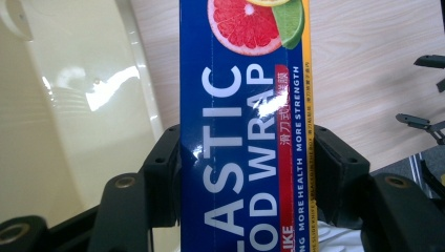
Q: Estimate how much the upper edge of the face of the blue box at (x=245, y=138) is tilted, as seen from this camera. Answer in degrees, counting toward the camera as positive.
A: -1
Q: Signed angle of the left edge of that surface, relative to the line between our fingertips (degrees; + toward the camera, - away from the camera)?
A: 3
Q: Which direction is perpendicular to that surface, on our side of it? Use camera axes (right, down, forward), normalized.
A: x=0.04, y=-0.07, z=-1.00
